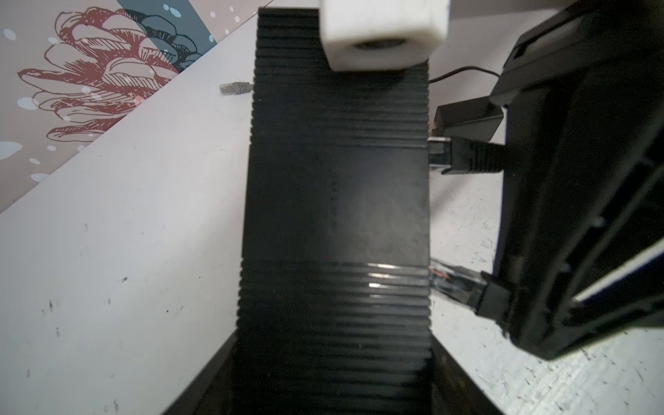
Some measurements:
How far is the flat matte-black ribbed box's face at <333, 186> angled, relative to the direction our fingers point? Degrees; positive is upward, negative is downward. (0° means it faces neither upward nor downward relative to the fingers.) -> 29
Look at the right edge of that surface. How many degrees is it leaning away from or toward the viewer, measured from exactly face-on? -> 0 degrees.
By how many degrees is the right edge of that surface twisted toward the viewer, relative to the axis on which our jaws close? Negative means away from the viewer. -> 1
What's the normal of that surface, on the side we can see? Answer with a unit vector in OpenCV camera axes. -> (0.00, -0.02, -1.00)
